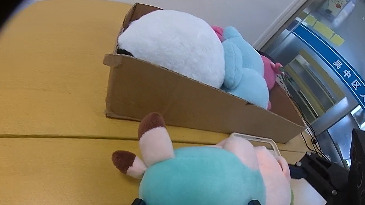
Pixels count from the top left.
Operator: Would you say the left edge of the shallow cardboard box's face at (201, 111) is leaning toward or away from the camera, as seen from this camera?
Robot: toward
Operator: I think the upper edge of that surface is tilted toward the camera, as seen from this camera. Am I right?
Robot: yep
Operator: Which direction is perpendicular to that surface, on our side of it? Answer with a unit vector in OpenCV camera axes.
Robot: x=0.18, y=0.74, z=-0.65
